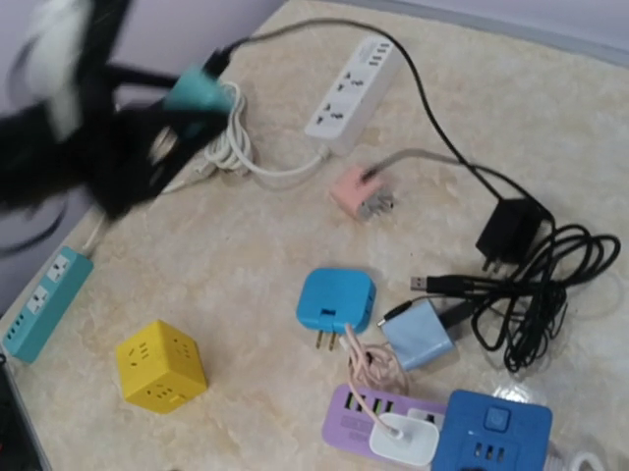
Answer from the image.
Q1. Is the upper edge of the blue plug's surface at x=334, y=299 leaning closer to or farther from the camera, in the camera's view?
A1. Farther.

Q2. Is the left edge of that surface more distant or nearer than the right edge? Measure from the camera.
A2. More distant.

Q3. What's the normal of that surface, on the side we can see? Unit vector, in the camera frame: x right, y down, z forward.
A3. [-0.41, -0.49, -0.77]

